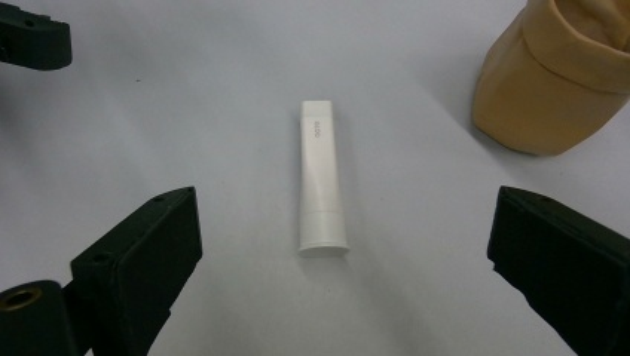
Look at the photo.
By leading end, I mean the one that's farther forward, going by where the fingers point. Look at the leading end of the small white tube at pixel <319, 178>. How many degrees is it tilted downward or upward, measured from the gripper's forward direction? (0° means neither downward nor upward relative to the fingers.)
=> upward by 48°
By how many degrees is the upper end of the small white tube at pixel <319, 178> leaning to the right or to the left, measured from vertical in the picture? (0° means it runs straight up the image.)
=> to the left by 3°
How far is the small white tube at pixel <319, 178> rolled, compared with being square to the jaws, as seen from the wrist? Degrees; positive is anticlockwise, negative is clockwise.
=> 4
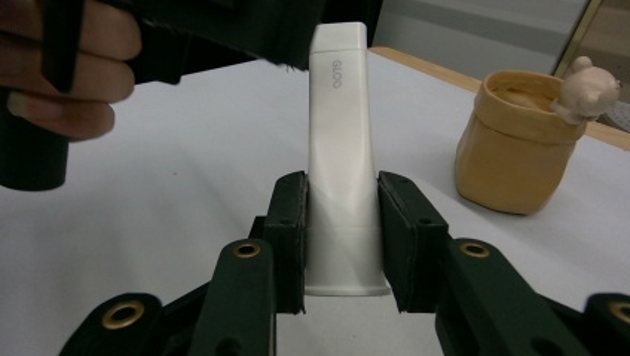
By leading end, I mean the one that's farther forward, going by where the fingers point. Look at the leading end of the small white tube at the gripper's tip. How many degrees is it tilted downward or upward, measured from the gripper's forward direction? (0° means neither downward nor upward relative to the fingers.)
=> upward by 56°
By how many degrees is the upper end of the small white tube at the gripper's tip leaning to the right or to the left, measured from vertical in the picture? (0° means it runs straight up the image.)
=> to the left by 3°
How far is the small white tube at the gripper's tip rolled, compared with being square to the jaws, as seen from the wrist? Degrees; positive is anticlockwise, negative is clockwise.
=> 2
